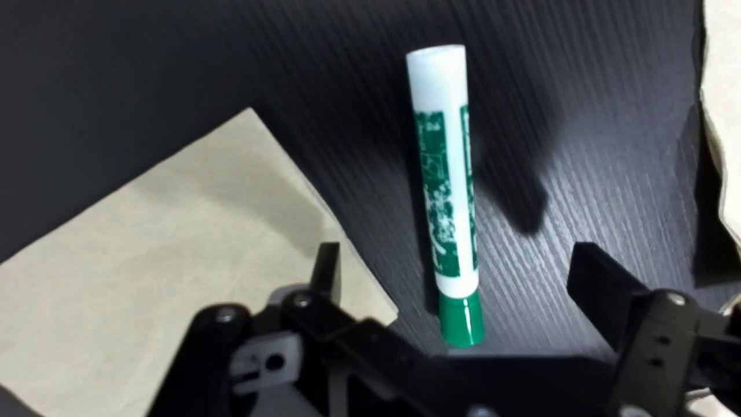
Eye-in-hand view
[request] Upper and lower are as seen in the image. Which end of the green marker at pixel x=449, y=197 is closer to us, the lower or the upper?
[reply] upper
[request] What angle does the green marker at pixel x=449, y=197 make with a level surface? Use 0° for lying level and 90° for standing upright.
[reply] 3 degrees
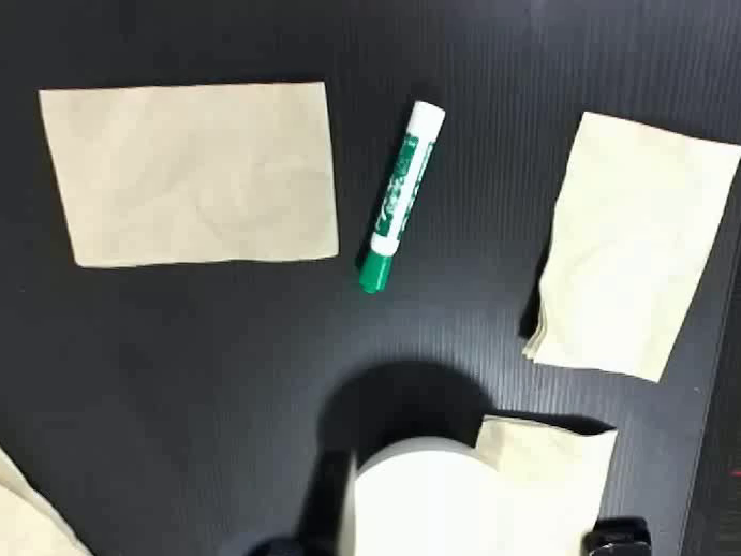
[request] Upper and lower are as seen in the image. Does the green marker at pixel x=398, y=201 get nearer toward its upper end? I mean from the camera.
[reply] yes
